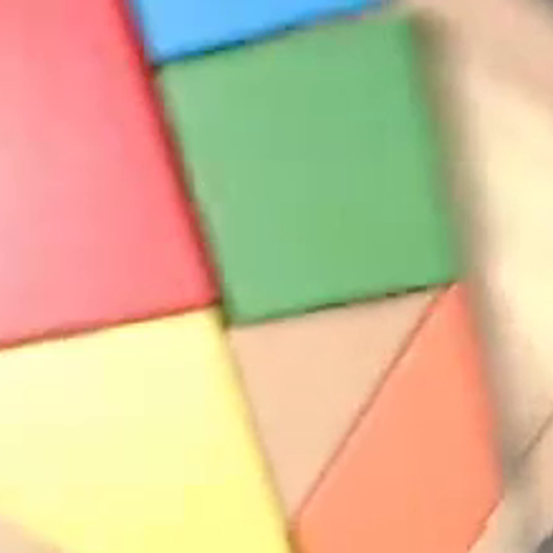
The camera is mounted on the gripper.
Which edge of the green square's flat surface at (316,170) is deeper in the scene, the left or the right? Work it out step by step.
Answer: Normal (right, down, forward): x=-0.20, y=0.12, z=-0.97
Result: the left edge
